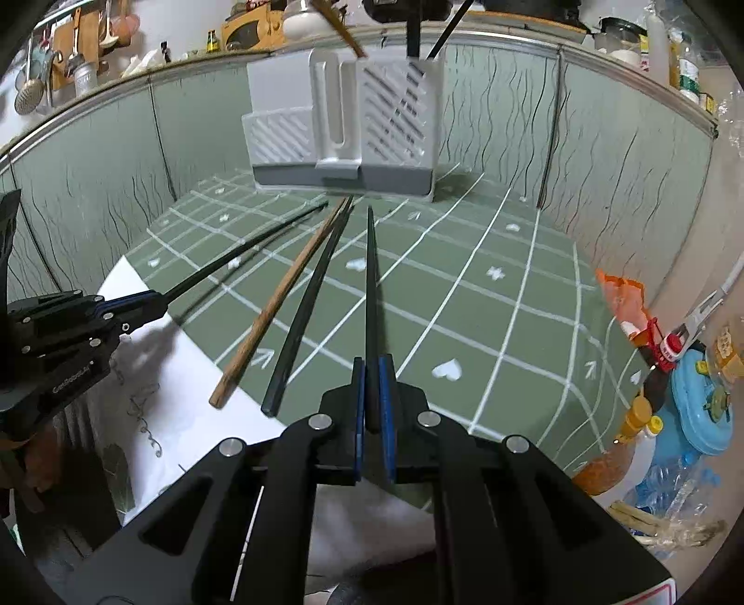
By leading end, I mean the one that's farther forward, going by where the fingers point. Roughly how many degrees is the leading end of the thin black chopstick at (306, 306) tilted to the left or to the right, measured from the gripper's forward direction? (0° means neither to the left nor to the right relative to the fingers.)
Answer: 9° right
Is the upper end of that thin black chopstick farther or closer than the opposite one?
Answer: farther
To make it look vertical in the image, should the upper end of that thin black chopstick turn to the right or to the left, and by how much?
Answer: turn it 21° left
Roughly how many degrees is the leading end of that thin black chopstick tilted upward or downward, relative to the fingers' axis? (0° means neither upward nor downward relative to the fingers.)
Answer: 29° up
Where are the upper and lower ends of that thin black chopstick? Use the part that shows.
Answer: (352, 198) and (267, 416)
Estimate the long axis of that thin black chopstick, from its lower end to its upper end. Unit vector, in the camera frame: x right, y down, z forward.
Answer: (0.12, -0.70, 0.70)
